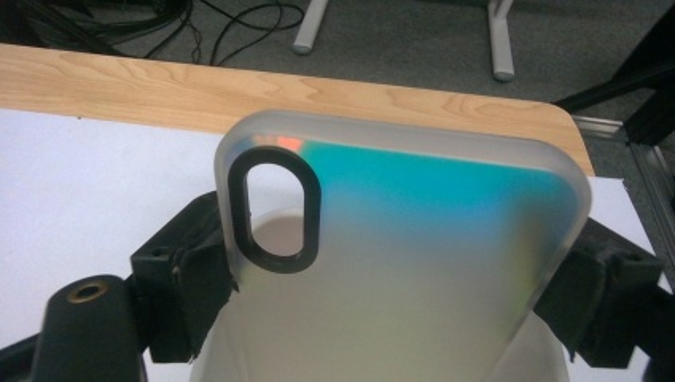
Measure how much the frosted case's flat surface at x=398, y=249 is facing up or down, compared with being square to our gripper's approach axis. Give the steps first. Normal (right, down, forward): [-0.09, 0.48, -0.87]
Fingers: [-0.01, -0.31, 0.95]
Result: 11° down
